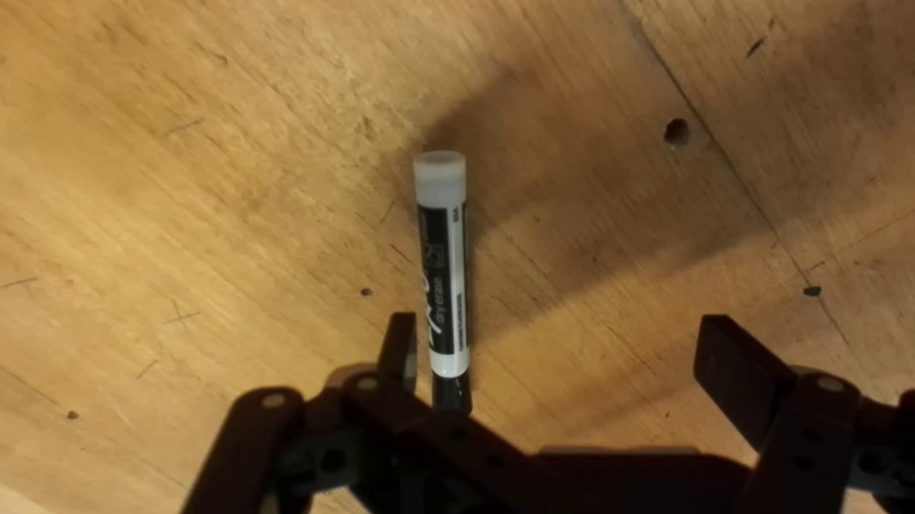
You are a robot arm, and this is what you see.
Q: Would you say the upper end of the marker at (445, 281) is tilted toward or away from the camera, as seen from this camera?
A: Toward.
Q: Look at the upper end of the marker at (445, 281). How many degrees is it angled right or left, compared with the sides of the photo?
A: Left by 2 deg.
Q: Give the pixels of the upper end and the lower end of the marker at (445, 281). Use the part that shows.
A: (440, 151) and (450, 413)
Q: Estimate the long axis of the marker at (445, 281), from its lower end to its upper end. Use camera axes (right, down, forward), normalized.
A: [-0.02, -0.88, -0.47]
